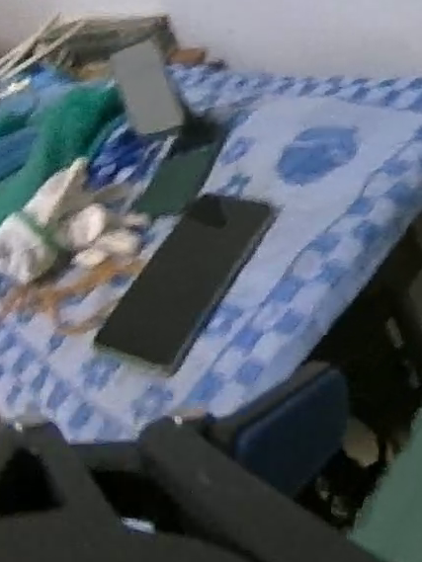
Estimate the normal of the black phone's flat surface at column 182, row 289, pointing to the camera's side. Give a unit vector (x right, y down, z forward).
[-0.35, -0.70, -0.62]
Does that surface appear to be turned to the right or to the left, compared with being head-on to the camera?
To the left.
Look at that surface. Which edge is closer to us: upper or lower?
The lower edge.
